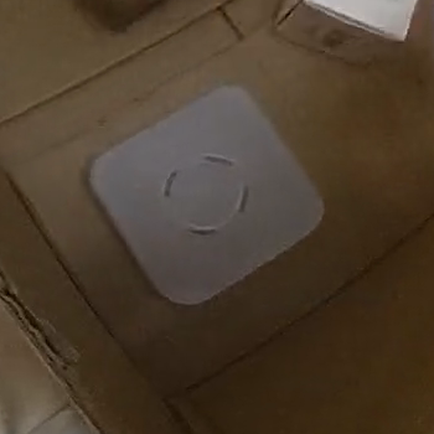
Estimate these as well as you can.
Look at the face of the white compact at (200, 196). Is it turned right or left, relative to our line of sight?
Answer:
Right.
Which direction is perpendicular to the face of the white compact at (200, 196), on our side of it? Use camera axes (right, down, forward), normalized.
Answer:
[0.18, -0.02, -0.98]
